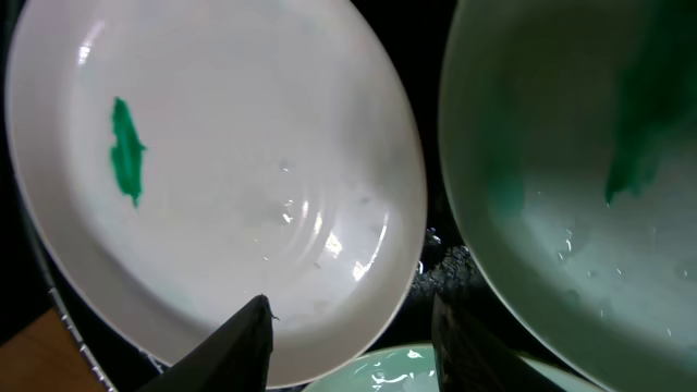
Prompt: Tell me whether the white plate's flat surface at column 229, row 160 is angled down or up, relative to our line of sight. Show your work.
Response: Normal (right, down, forward): [-0.29, 0.28, -0.91]
Result: down

